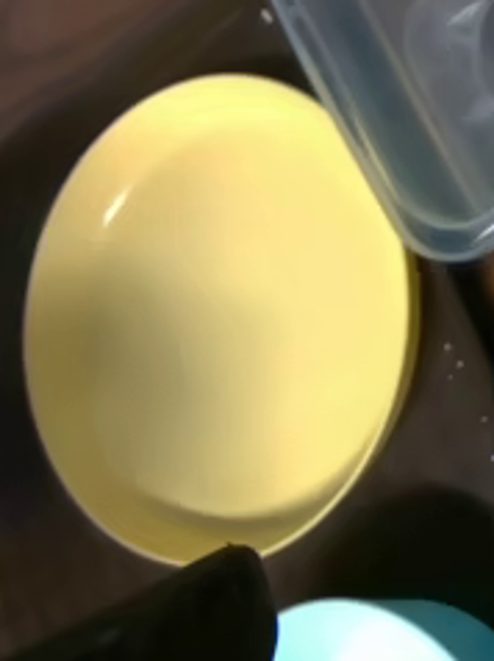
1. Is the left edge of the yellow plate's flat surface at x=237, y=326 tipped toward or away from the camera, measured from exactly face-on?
Away from the camera.
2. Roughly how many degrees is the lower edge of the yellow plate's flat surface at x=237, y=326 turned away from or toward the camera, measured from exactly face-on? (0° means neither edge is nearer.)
Toward the camera by 3°.
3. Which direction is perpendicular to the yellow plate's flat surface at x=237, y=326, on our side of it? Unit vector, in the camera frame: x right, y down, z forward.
[-0.70, -0.04, -0.71]
